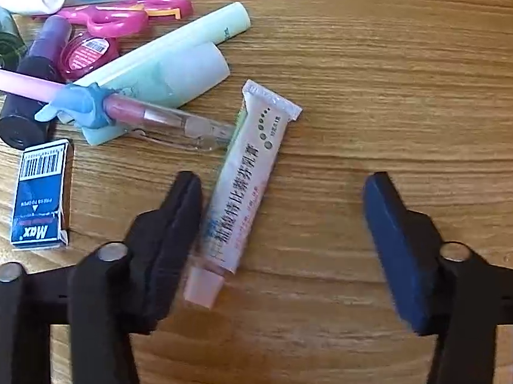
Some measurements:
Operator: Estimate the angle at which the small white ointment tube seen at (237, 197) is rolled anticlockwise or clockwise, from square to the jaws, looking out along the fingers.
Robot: 22 degrees clockwise
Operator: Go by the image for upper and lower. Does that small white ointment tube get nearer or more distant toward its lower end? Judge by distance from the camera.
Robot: nearer
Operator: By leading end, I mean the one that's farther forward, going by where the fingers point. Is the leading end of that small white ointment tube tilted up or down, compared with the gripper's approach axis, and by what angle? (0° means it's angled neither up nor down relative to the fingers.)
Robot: 45 degrees up
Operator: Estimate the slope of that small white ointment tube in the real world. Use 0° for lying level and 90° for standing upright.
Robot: 8 degrees
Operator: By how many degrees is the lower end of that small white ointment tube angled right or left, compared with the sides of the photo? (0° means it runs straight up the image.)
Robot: 19 degrees left
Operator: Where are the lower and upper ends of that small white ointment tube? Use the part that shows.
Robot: (201, 306) and (274, 88)
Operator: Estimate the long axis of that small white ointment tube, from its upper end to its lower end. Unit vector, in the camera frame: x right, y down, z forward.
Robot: [-0.29, 0.93, -0.23]
